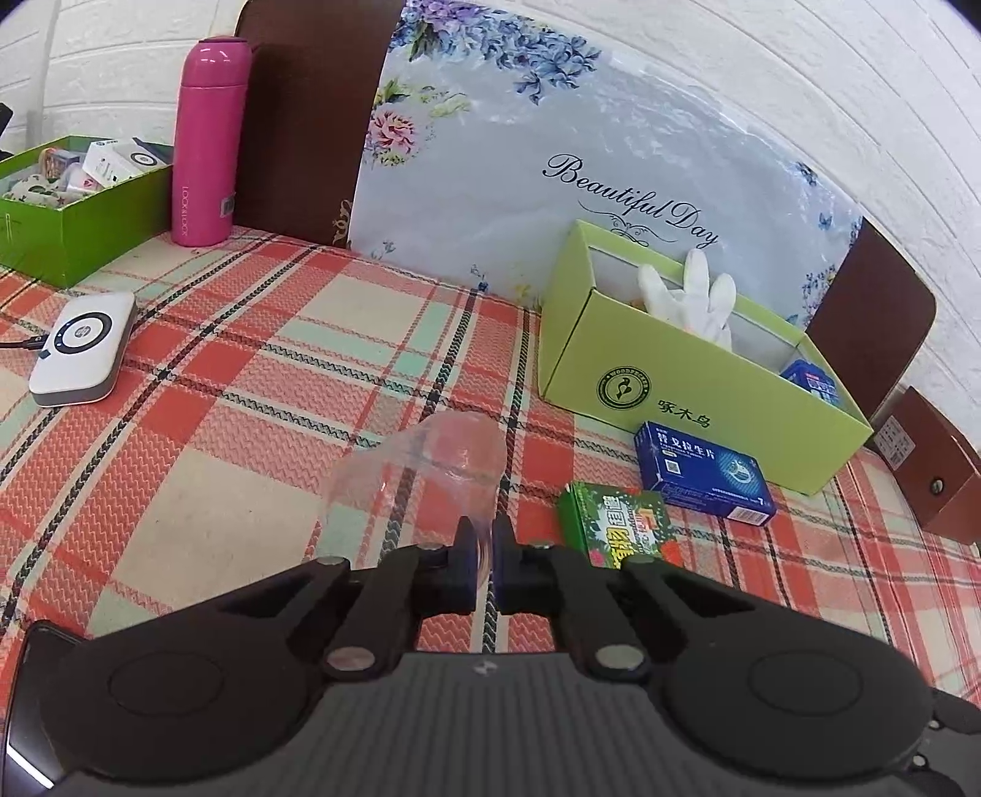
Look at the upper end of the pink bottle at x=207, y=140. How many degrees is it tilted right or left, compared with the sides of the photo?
Right by 6°.

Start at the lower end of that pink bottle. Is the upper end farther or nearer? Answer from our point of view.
Nearer.

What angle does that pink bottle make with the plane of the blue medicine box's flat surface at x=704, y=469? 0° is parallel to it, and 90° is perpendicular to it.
89°.

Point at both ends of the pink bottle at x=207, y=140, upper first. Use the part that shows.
x=223, y=37 and x=201, y=245

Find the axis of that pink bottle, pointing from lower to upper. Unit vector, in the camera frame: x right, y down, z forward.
x=0.31, y=-0.72, z=-0.62

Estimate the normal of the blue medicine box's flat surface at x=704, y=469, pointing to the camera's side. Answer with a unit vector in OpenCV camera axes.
x=0.30, y=-0.73, z=-0.62

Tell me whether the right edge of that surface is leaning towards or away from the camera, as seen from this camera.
Away from the camera.

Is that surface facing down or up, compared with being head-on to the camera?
Up.

